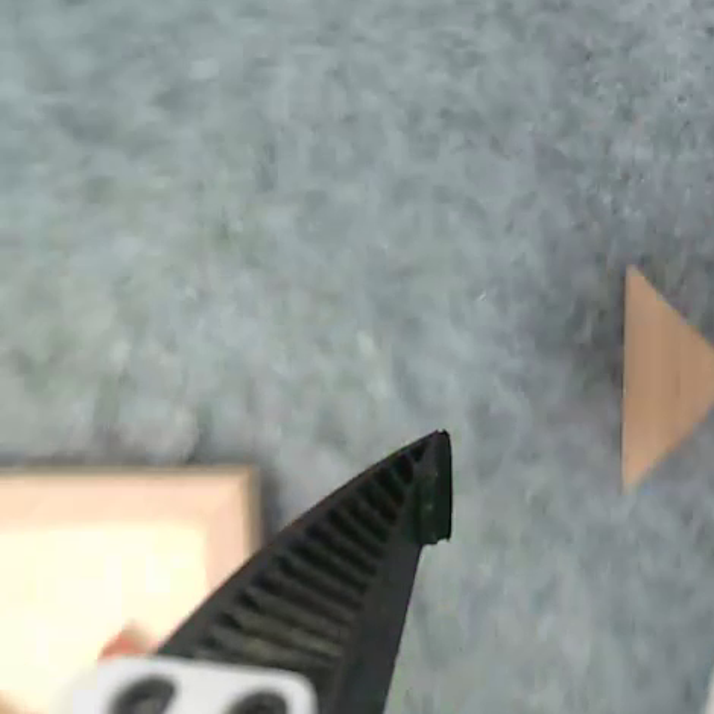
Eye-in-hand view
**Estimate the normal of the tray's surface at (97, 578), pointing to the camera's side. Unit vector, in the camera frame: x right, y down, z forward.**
(-0.17, 0.14, -0.97)

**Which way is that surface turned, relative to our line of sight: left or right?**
Left.

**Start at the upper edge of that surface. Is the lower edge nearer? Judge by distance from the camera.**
No.

